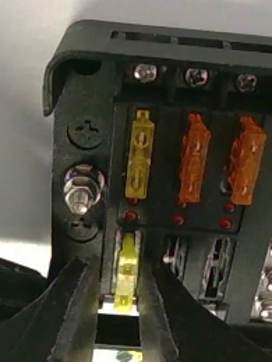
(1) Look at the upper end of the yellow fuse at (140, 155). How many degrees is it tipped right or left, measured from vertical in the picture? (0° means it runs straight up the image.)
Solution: 6 degrees right.
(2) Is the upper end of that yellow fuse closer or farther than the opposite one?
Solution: Closer.
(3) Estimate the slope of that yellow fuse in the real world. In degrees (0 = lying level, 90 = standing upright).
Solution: 4 degrees.
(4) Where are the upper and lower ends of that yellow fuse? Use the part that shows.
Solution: (144, 110) and (135, 199)
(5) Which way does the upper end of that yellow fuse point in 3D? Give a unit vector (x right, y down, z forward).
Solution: (0.10, -0.91, -0.41)
